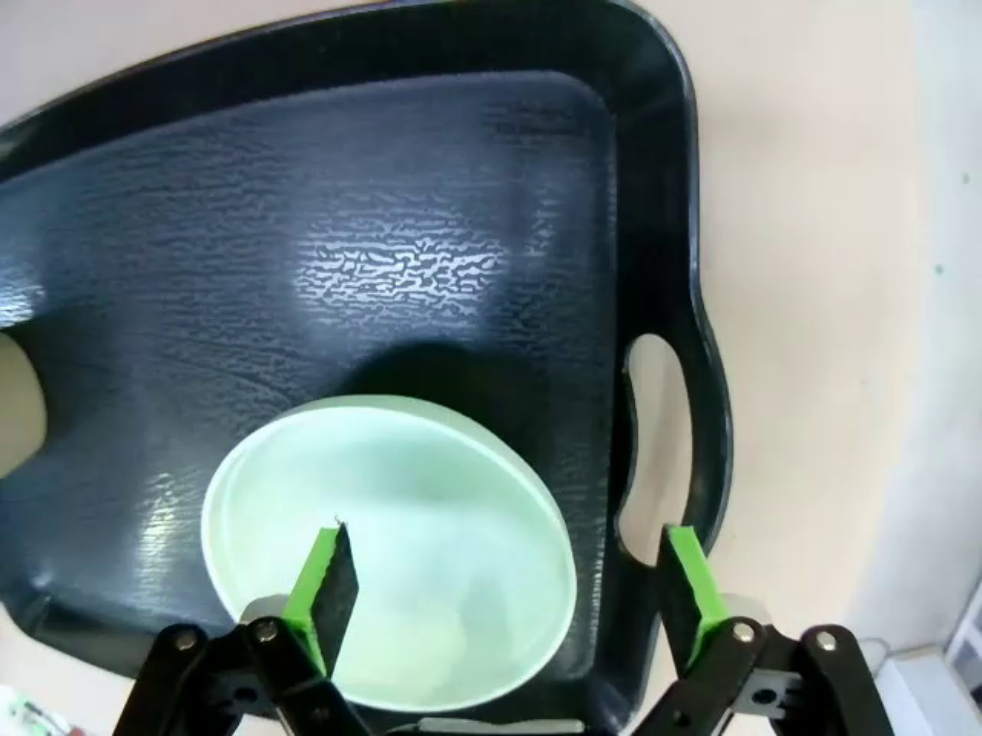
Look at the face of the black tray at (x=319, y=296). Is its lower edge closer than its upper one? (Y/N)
N
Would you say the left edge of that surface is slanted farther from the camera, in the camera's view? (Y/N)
Y
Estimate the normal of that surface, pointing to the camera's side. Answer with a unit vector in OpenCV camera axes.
(-0.08, 0.31, -0.95)
